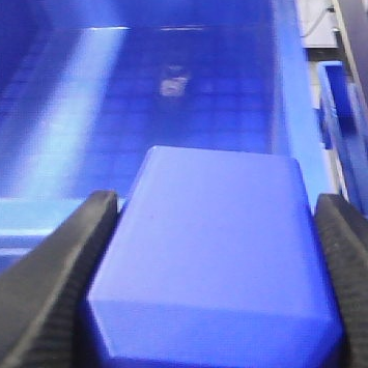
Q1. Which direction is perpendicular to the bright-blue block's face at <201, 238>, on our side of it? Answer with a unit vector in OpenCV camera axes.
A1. [0.03, -0.84, -0.55]

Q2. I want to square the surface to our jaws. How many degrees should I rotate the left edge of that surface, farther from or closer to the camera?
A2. Turn it 2 deg farther from the camera

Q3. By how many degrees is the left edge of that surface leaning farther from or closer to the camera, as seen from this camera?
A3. 4 deg closer to the camera

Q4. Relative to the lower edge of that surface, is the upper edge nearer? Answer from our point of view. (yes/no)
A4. No

